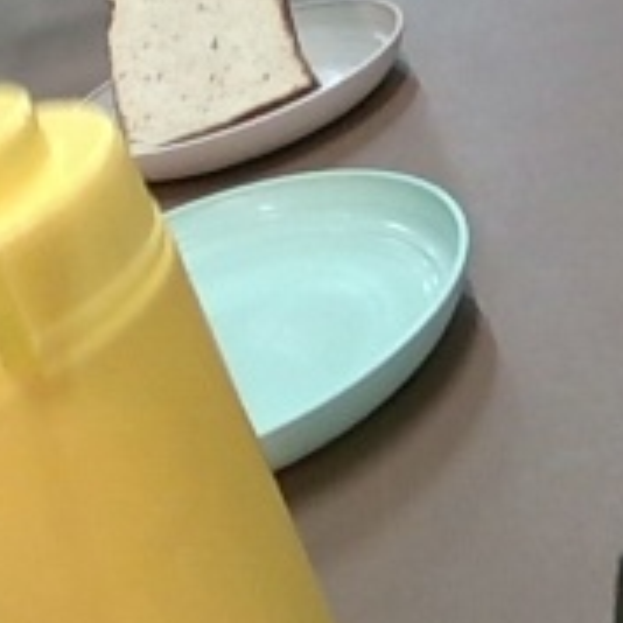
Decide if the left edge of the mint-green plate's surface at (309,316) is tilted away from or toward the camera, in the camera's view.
Away

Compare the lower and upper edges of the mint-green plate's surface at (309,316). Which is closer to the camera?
Lower

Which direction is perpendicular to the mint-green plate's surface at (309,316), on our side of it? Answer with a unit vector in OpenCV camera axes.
[-0.35, -0.82, -0.46]

